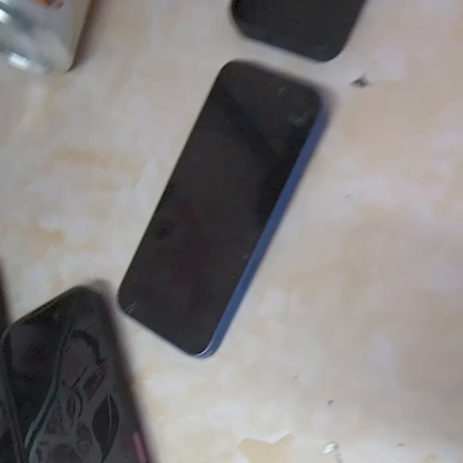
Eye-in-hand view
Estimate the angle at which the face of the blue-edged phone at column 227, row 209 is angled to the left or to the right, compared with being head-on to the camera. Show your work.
Normal (right, down, forward): x=-0.48, y=-0.37, z=-0.79
Result: Left by 32°
